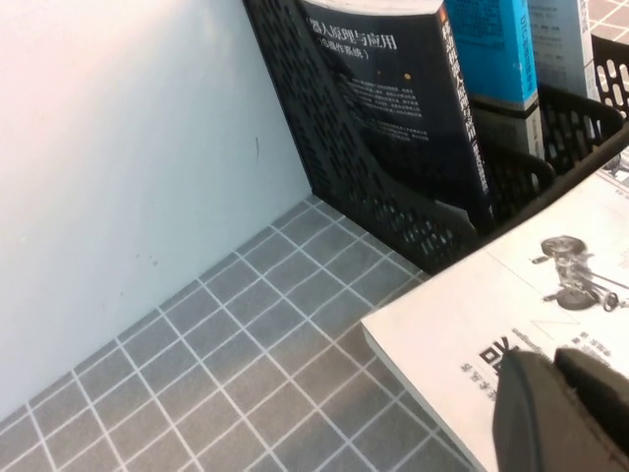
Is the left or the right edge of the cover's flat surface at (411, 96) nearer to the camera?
Right

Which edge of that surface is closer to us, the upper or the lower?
Upper

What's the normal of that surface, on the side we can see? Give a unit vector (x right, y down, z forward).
x=-0.55, y=0.78, z=-0.30

